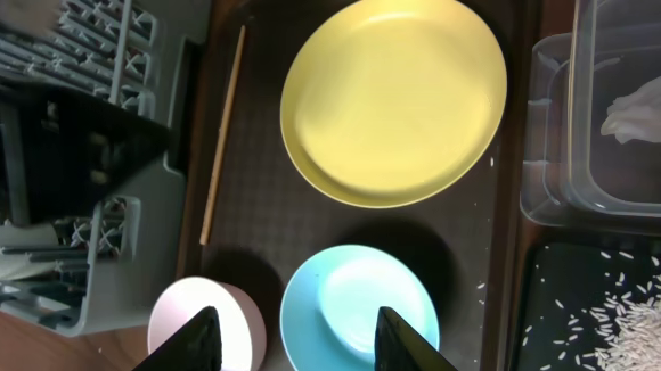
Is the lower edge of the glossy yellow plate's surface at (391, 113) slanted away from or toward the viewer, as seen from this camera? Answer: Toward.
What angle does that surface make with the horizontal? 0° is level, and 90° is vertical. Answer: 0°.
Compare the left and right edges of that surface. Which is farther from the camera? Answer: Left.
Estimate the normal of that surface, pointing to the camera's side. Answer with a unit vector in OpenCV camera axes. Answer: [-0.34, -0.13, -0.93]
